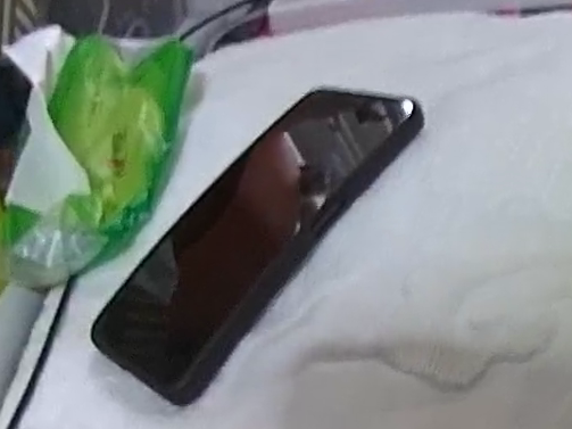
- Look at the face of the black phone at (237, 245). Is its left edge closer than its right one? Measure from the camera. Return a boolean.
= False
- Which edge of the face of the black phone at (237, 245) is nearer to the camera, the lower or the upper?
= Lower
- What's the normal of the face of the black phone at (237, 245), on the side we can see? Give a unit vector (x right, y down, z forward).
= (-0.38, -0.72, -0.58)
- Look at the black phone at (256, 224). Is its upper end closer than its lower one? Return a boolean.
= False
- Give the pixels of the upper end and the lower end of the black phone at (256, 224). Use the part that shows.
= (402, 83) and (127, 379)
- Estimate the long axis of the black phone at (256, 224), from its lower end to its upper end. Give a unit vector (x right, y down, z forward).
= (0.66, -0.65, 0.38)
